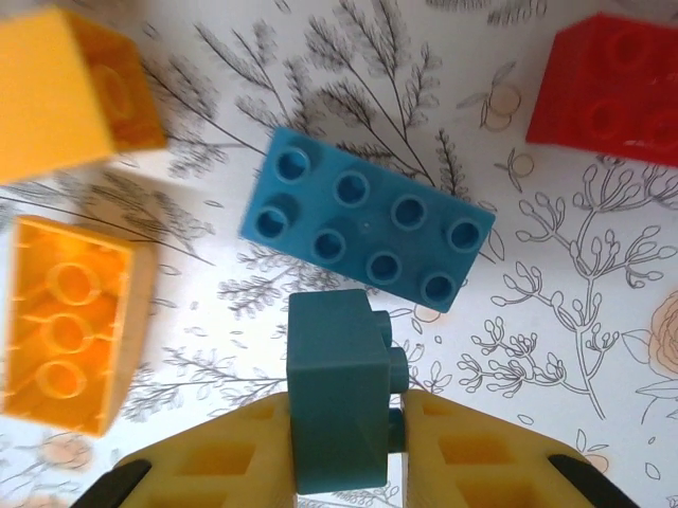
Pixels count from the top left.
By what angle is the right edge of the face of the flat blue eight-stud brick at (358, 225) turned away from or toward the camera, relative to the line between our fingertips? 0°
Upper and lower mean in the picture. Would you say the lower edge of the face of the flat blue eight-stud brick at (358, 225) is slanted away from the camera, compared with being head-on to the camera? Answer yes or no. Yes
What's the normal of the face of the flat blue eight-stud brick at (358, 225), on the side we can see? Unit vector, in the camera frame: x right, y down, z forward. [-0.01, 0.23, -0.97]
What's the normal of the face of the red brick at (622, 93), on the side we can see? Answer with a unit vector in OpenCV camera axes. [-0.09, 0.27, -0.96]
